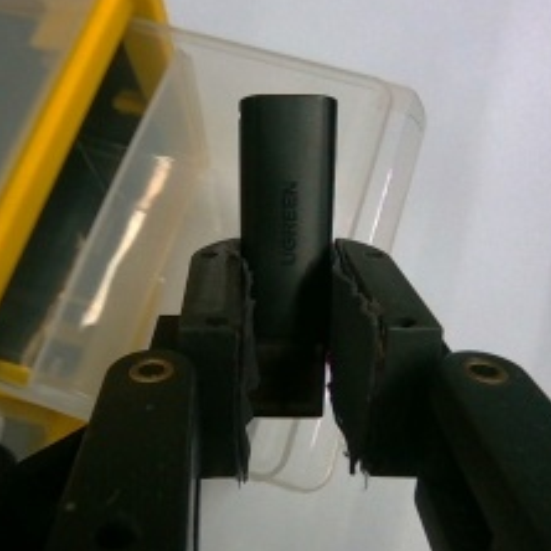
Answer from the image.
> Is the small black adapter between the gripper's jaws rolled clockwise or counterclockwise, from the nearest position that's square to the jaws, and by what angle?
4 deg counterclockwise
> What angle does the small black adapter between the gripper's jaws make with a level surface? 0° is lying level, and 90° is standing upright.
35 deg
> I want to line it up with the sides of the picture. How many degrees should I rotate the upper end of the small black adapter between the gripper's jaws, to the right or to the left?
Turn it 2 deg to the right
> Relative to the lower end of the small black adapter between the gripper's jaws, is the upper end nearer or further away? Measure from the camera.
Nearer
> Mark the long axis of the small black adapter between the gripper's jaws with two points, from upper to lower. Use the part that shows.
<282, 94> and <296, 418>
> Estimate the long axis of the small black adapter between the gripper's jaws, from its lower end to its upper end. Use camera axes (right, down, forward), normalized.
[-0.05, -0.96, -0.29]
